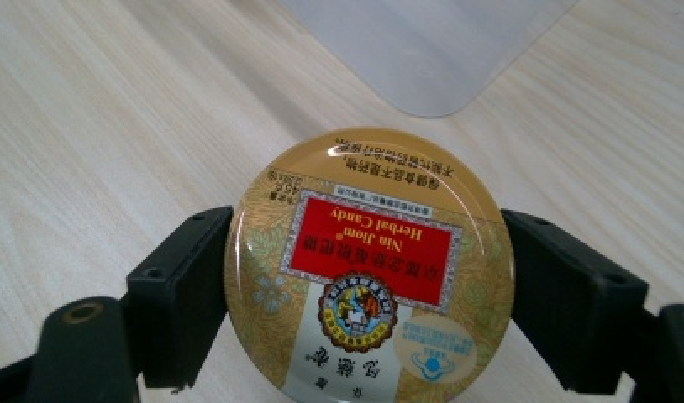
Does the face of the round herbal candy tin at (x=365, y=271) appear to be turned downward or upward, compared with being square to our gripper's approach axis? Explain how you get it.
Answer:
Normal (right, down, forward): (0.04, -0.21, -0.98)
Fingers: (-0.04, -0.31, 0.95)
Result: up
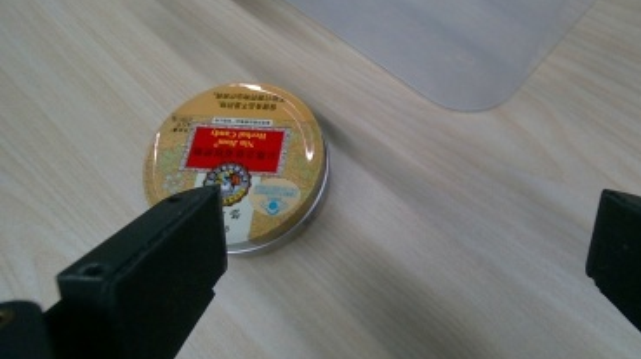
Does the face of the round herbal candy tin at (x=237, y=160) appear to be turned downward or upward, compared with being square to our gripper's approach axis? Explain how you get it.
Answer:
Normal (right, down, forward): (-0.14, -0.38, -0.91)
Fingers: (0.11, -0.33, 0.94)
Result: up
